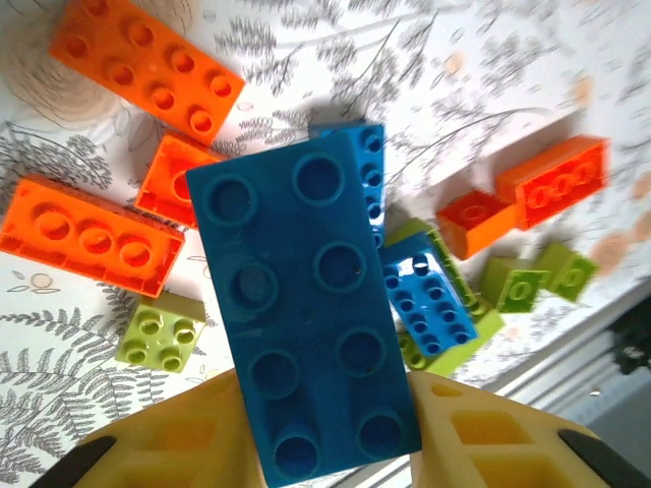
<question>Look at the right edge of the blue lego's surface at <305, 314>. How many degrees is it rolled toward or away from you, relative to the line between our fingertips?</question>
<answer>away from me by 4°</answer>
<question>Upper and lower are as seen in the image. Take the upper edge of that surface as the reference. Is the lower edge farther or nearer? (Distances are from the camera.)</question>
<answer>farther</answer>
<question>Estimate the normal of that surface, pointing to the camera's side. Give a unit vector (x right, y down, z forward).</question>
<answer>[0.05, 0.09, -0.99]</answer>
